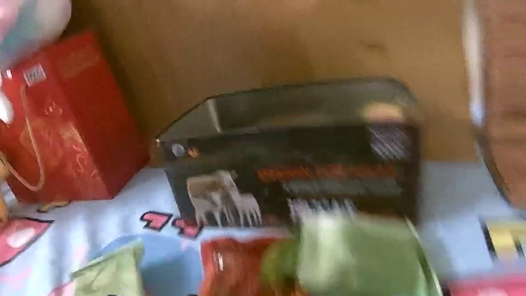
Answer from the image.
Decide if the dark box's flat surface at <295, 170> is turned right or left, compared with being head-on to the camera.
left
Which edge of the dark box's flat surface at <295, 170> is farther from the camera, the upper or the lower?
lower
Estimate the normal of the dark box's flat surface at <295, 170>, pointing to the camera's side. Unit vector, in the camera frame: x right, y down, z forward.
(-0.24, 0.39, -0.89)
